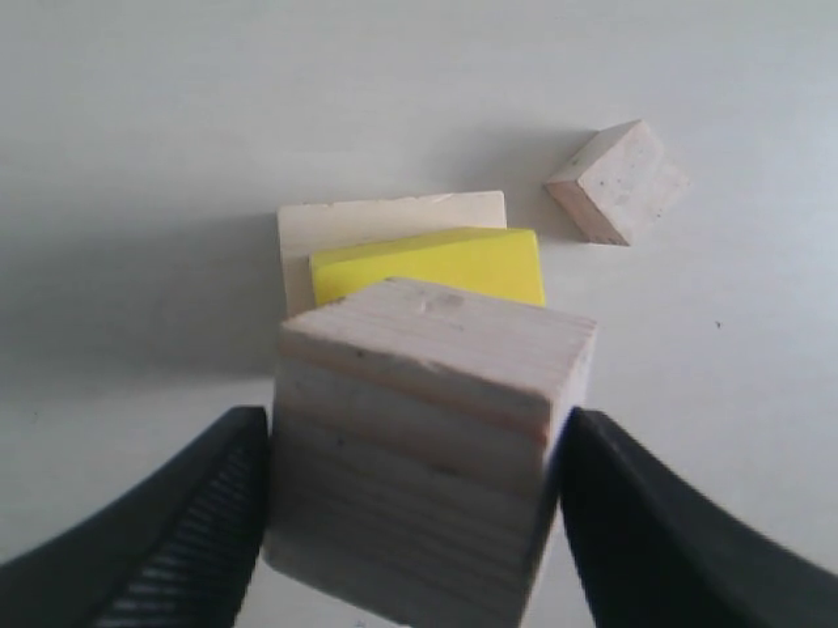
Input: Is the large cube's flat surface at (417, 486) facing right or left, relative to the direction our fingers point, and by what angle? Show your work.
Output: Normal (right, down, forward): x=-0.34, y=0.22, z=-0.91
Fingers: x=0.00, y=-0.39, z=0.92
Result: 20 deg left
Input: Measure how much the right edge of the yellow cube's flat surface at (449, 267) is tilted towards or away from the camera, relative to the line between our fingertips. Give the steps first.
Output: Normal (right, down, forward): x=0.18, y=-0.01, z=-0.98
Line between the fingertips: x=1.00, y=0.00, z=0.01
Result: 10 deg away
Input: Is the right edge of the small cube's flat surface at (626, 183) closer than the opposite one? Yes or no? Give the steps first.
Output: Normal (right, down, forward): x=0.15, y=0.14, z=-0.98
Result: No
